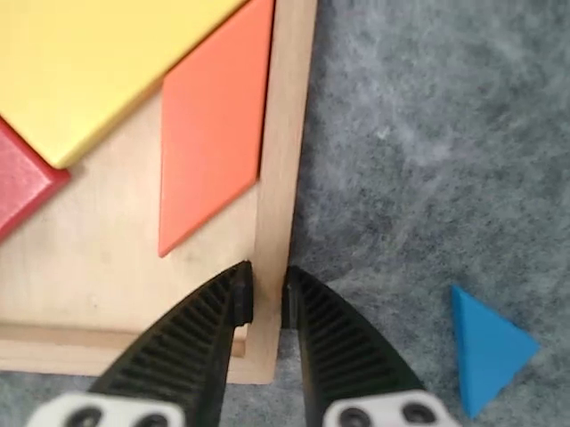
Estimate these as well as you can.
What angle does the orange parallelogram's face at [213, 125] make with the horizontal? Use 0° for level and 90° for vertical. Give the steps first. Normal (right, down, forward): x=0.00, y=0.26, z=-0.97
Up: x=0.03, y=0.26, z=-0.97
Result: 2°.
